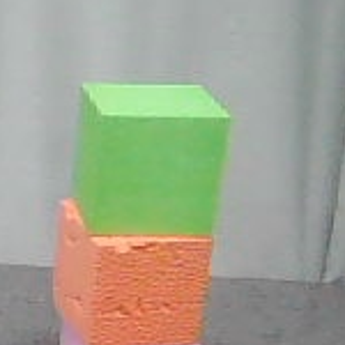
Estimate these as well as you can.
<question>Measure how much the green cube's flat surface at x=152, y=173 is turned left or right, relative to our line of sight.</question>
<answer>11° right</answer>
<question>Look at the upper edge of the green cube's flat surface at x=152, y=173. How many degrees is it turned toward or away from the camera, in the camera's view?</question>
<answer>21° toward</answer>
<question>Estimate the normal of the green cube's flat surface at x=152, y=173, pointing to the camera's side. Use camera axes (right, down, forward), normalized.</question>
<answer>(0.19, 0.35, -0.92)</answer>
